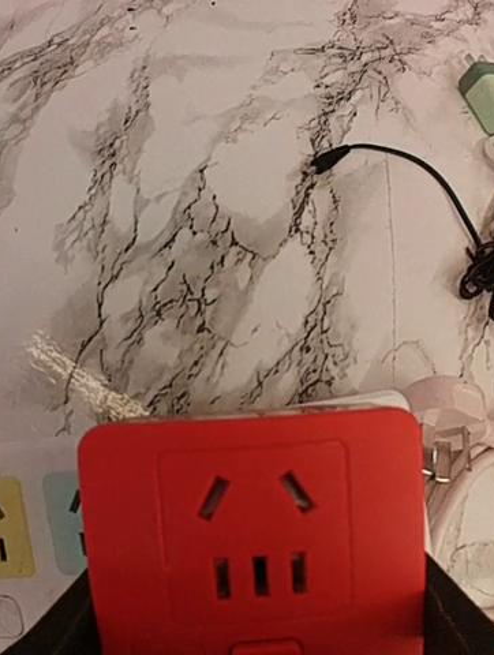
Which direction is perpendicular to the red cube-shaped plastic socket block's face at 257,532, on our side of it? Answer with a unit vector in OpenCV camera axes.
(0.02, -0.23, -0.97)
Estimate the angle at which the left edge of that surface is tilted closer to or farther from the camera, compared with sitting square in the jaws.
3 degrees closer to the camera
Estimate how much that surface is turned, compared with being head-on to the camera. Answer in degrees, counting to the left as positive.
-2
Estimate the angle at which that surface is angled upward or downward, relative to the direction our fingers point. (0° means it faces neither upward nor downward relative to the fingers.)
37 degrees upward
